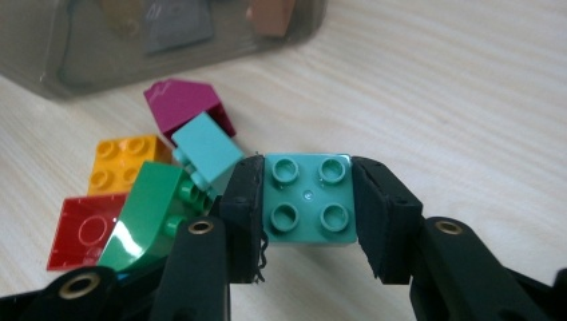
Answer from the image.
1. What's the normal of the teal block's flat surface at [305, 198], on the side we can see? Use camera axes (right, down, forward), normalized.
[-0.03, -0.38, -0.92]
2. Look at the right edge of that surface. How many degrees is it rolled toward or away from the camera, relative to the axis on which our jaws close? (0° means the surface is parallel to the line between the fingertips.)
toward by 2°
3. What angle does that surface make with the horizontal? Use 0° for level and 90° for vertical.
4°
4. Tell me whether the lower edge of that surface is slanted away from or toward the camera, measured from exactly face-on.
toward
